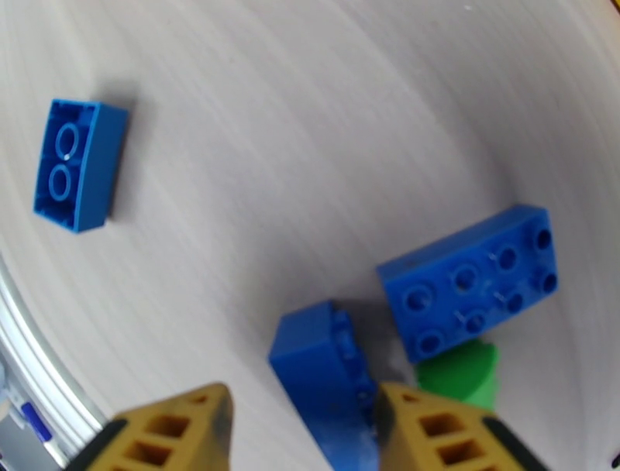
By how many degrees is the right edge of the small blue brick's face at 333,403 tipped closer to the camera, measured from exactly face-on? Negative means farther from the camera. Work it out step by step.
Normal (right, down, forward): x=-0.07, y=0.12, z=-0.99
Result: 0
